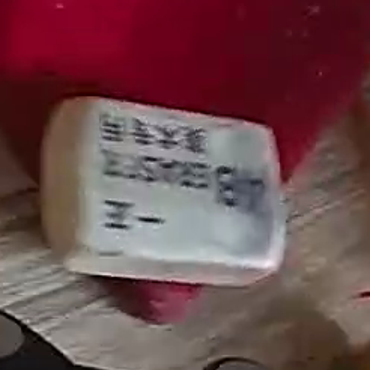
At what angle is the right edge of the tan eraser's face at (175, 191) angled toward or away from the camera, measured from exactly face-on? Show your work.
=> Normal (right, down, forward): [0.52, -0.33, -0.79]
Result: 33° away from the camera.
